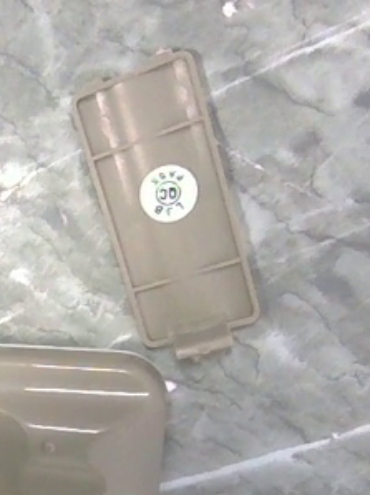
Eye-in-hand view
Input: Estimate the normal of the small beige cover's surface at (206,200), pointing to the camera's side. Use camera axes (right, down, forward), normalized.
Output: [0.02, 0.22, -0.98]
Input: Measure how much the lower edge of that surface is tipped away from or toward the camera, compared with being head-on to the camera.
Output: 9° away.
